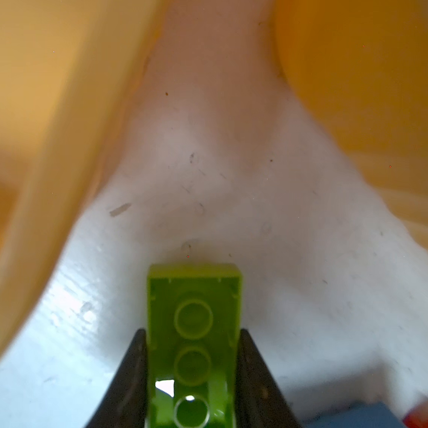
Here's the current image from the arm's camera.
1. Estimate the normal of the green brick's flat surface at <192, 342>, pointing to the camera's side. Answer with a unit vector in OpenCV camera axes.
(0.13, 0.09, -0.99)
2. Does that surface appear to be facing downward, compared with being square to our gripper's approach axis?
no
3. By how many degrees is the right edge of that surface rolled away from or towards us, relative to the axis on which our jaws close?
1 degree away
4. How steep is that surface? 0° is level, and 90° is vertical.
6 degrees
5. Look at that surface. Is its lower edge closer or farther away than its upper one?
farther away
